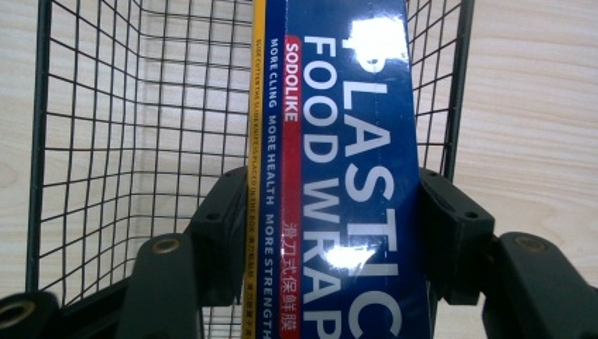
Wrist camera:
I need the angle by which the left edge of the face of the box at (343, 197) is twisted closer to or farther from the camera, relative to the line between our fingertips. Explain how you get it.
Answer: Normal (right, down, forward): (0.12, -0.19, -0.98)
Line between the fingertips: (1.00, 0.00, 0.00)
Result: 7° closer
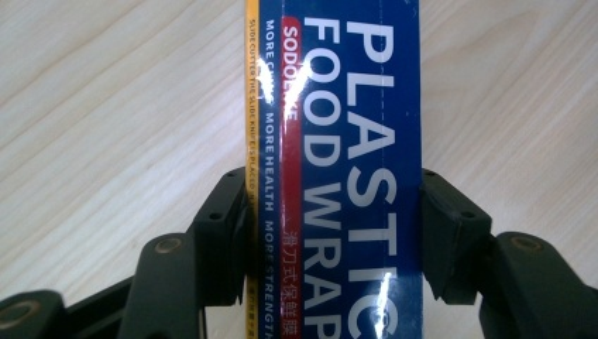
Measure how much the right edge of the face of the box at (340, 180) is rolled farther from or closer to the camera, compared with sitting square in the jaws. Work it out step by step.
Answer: Normal (right, down, forward): (0.11, -0.07, -0.99)
Line between the fingertips: (1.00, 0.00, 0.00)
Result: 6° farther
